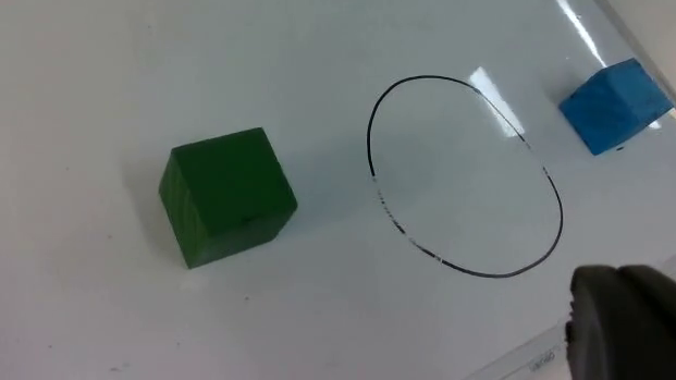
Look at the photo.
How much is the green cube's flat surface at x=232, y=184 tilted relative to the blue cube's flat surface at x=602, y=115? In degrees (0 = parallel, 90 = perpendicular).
86 degrees

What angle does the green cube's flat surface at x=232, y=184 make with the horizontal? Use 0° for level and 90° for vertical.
4 degrees

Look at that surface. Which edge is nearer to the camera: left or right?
left

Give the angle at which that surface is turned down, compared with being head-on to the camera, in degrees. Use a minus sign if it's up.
-25

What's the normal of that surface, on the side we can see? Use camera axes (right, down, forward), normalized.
(0.35, -0.41, -0.84)

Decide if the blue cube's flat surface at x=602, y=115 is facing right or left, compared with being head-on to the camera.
left

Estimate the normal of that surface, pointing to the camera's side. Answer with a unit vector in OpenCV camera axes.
(-0.78, 0.29, -0.56)

